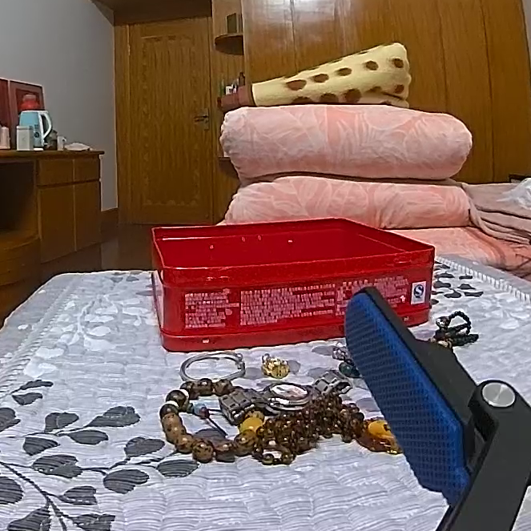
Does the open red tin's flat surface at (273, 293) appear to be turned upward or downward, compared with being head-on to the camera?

Down

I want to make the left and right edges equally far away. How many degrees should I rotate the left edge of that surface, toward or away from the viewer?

Turn it 17 degrees away from the viewer

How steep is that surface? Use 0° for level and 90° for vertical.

89 degrees

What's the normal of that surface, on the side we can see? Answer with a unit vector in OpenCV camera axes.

(0.26, 0.20, -0.94)

